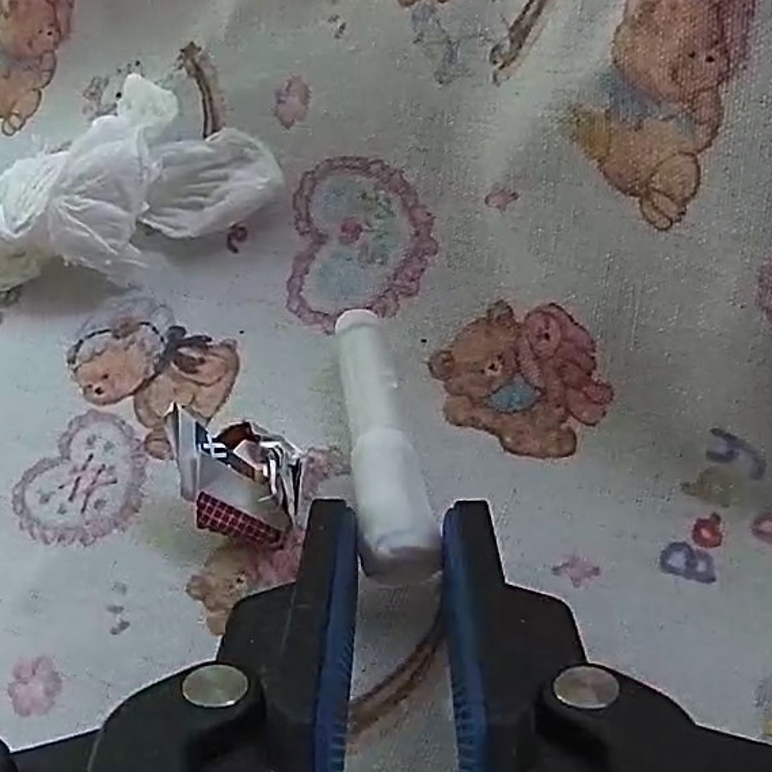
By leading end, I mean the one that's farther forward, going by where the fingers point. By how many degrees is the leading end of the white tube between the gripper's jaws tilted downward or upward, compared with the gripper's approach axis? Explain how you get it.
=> Ends: upper 353,310; lower 408,584
Axis, lower to upper (right, down, forward): [-0.15, -0.68, 0.72]
Fingers: [0.01, -0.34, 0.94]
Result: 24 degrees upward
